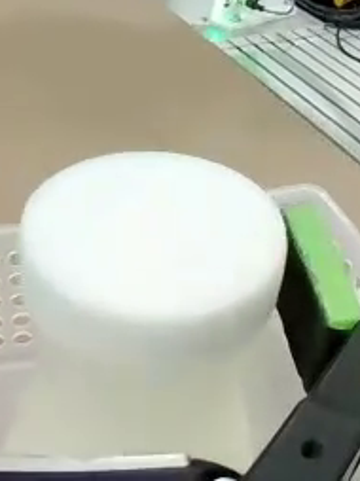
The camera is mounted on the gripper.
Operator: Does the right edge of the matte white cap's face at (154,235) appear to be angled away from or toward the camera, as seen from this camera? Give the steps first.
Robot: Normal (right, down, forward): (0.14, -0.74, -0.66)
Result: away
